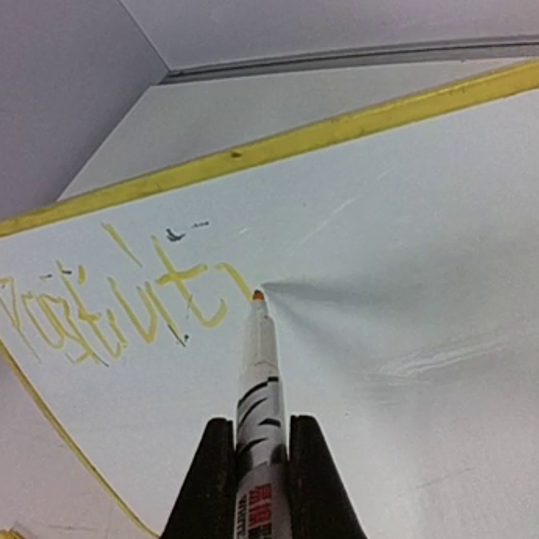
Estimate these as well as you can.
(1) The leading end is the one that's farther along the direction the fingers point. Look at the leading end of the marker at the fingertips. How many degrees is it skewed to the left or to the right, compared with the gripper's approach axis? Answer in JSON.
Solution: {"direction": "none", "degrees": 0}
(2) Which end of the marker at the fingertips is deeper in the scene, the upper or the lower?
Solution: upper
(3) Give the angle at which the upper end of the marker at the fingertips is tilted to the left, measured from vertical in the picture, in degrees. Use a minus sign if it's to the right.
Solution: 0
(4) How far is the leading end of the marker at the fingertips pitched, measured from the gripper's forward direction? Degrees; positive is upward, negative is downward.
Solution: -18
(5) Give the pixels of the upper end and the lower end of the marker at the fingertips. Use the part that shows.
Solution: x=261, y=291 and x=262, y=538
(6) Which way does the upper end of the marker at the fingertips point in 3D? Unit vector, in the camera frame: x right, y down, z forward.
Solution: x=-0.01, y=-0.33, z=0.94
